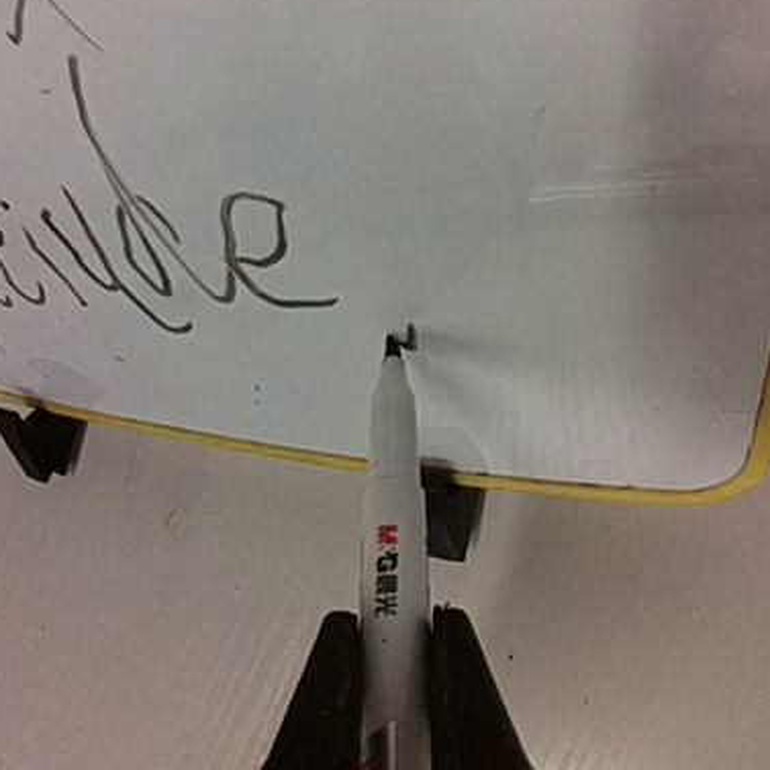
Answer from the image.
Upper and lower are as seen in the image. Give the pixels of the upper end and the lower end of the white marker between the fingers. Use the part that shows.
(x=391, y=338) and (x=397, y=769)
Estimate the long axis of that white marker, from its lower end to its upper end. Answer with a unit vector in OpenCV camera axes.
[0.00, -0.71, 0.71]
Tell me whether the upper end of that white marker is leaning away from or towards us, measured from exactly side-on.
Away from us.
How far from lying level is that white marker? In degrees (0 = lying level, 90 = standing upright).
28°.
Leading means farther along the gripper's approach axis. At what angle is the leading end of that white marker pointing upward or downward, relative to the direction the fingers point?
10° upward.
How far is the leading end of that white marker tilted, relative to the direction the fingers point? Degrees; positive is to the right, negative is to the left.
-1
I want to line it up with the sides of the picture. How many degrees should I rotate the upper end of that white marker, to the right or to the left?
Turn it 1° to the right.
